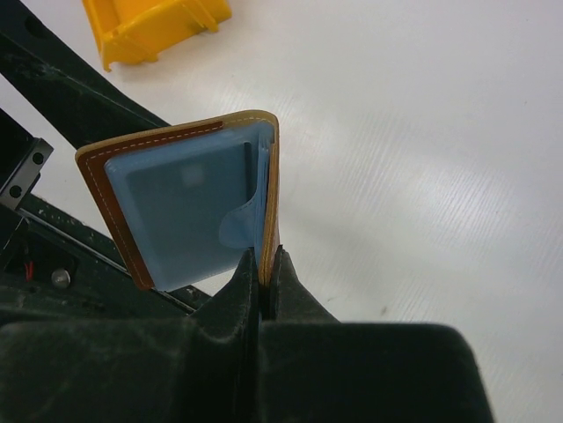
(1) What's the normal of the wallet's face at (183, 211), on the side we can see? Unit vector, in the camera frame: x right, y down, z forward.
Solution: x=0.30, y=0.67, z=-0.69
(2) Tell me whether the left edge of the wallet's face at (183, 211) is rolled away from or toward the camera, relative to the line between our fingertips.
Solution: toward
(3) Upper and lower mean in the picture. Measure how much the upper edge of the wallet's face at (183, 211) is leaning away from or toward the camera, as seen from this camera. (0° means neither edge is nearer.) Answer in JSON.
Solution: {"direction": "toward", "degrees": 42}
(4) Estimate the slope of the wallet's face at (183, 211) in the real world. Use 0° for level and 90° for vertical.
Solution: 51 degrees
